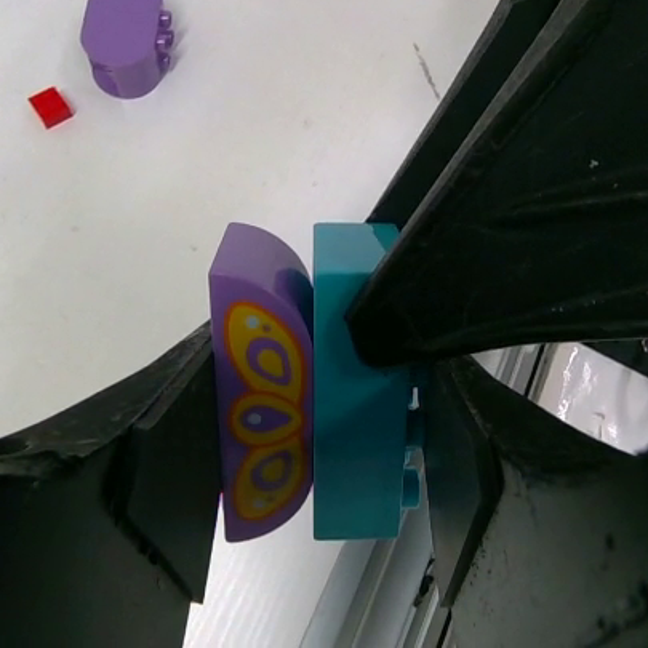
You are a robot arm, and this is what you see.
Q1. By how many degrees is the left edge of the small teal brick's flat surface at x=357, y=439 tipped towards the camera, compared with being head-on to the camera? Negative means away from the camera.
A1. 4

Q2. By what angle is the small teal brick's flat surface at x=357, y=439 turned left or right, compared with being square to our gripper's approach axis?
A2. 4 degrees right.

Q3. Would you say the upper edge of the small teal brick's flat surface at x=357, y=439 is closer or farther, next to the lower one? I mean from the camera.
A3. Closer.

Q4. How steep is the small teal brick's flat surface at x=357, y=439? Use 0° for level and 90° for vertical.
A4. 38 degrees.

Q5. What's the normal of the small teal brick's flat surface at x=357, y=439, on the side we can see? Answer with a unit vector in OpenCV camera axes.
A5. [0.01, 0.41, -0.91]

